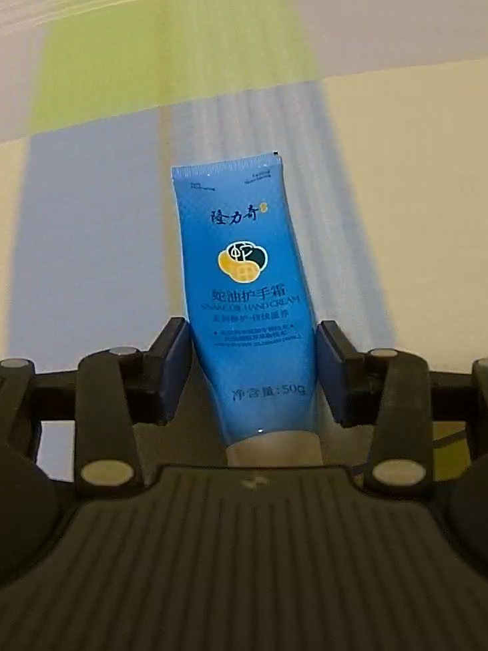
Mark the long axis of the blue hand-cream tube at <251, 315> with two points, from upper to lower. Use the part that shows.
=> <228, 159> and <275, 470>
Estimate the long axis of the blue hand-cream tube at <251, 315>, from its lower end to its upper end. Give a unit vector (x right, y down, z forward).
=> x=-0.14, y=-0.96, z=0.23
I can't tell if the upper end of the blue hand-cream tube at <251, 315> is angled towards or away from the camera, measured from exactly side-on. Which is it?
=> Away.
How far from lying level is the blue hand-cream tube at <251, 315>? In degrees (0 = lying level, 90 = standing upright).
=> 5°.
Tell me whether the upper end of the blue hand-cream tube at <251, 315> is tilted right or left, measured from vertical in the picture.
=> Left.
